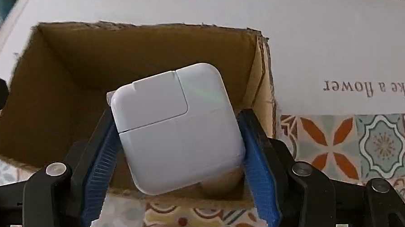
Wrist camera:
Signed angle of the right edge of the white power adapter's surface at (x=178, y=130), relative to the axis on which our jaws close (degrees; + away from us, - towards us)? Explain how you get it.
Normal (right, down, forward): [0.09, -0.06, -0.99]
Line between the fingertips: [1.00, -0.01, 0.09]
Result: 0

